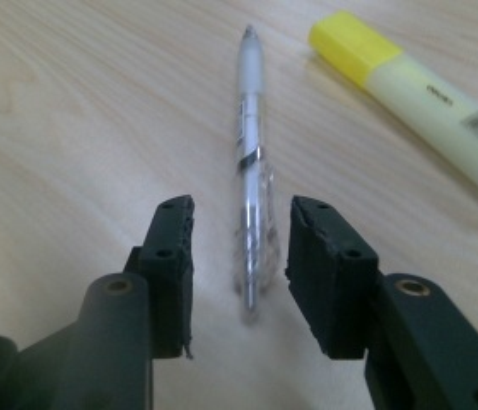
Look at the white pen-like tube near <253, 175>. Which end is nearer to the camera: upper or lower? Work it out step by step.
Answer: Ends: upper <249, 26>; lower <257, 317>
Axis, lower to upper (right, down, forward): x=0.00, y=-0.87, z=0.50
Result: The lower end.
